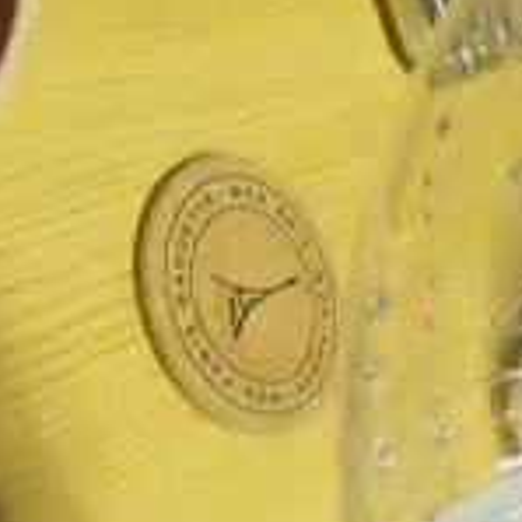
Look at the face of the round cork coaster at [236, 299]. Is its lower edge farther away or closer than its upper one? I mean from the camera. closer
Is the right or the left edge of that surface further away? the right edge
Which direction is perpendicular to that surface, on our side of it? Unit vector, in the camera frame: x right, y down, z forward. (0.72, -0.27, -0.64)
